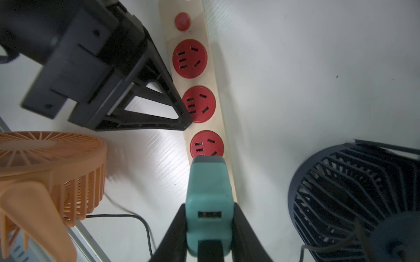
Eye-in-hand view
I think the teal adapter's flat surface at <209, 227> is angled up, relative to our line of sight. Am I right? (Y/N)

N

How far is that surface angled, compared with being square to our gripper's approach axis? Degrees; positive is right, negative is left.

0

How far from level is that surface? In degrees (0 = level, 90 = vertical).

6 degrees

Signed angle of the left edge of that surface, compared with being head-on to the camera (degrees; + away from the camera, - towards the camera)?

0

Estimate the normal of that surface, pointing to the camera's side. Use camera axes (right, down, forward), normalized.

[0.00, 0.12, -0.99]

